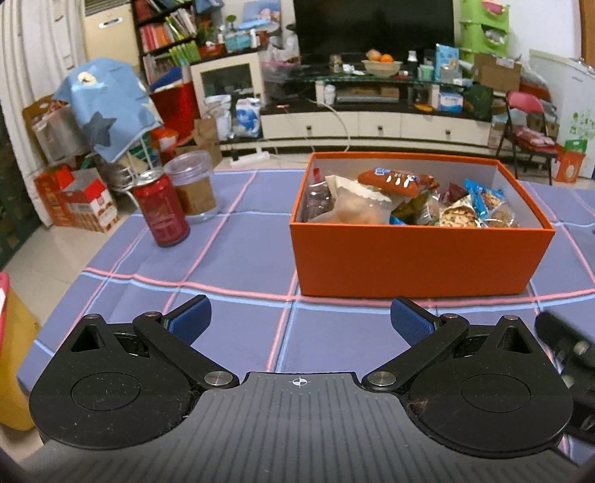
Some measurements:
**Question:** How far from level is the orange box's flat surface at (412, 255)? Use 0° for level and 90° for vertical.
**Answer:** 89 degrees

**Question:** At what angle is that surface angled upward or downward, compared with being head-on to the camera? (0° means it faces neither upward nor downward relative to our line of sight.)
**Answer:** downward by 44 degrees

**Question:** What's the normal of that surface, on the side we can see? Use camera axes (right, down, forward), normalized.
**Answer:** (-0.16, 0.66, -0.74)

